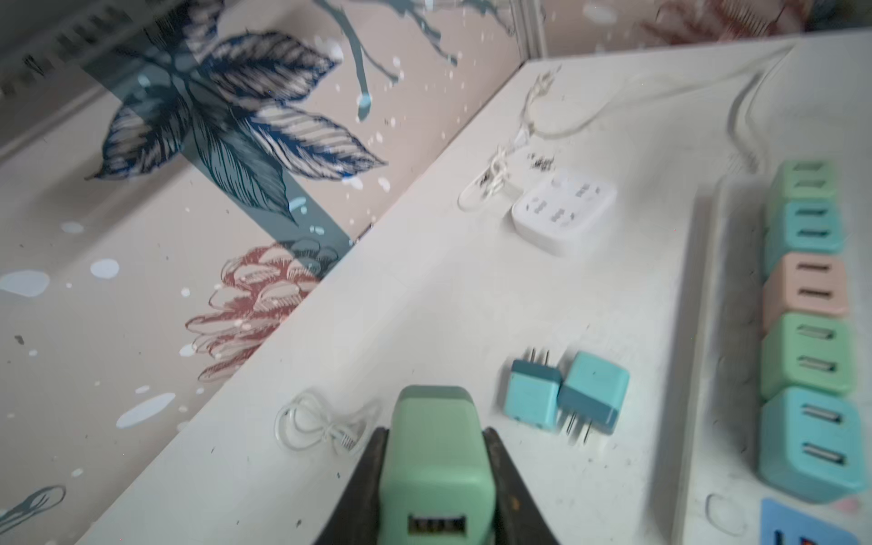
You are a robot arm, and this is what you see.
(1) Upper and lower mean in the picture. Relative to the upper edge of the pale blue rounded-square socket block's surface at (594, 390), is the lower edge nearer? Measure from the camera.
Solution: yes
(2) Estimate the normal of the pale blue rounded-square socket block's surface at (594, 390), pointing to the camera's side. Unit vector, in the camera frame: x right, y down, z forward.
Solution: (-0.37, -0.61, -0.70)
